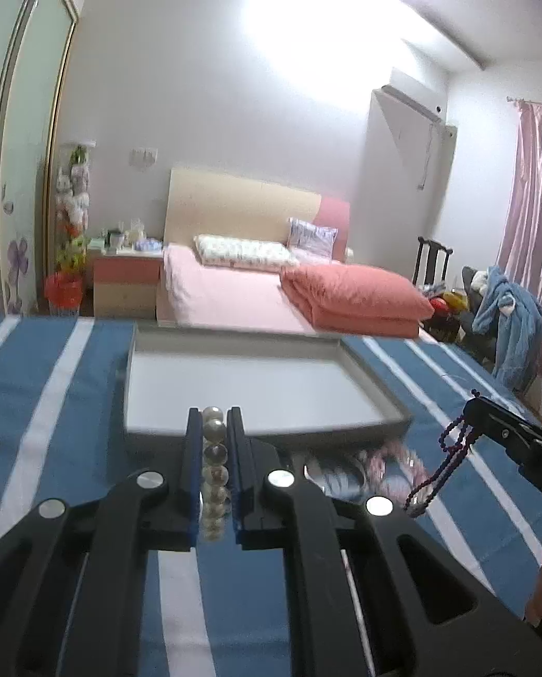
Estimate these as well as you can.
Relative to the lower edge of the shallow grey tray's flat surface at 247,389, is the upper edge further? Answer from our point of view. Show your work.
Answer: Normal (right, down, forward): [0.23, -0.87, -0.43]
Result: yes
